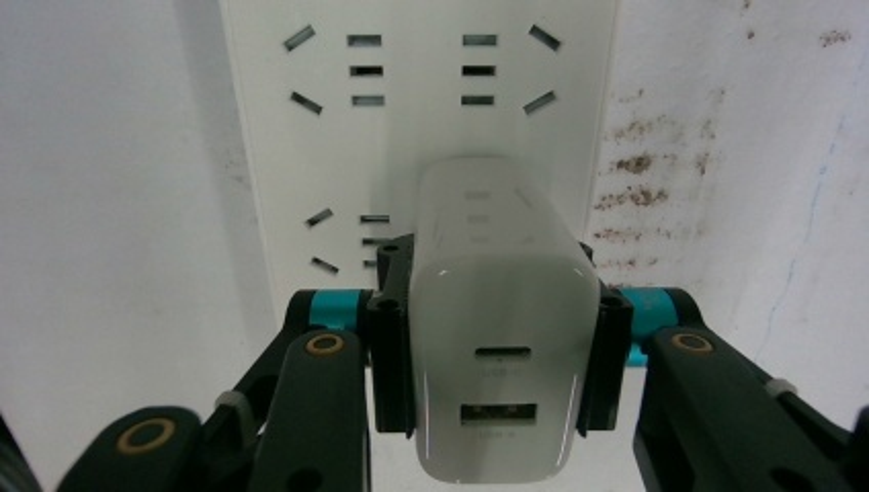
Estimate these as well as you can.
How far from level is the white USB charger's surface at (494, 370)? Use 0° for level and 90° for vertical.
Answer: 2°
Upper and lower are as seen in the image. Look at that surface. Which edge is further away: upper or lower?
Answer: lower
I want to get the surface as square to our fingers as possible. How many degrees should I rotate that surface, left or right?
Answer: turn it 1° left
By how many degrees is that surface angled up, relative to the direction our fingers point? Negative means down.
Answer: -6
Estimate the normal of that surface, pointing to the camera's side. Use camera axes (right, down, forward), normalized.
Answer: x=0.02, y=0.40, z=-0.92
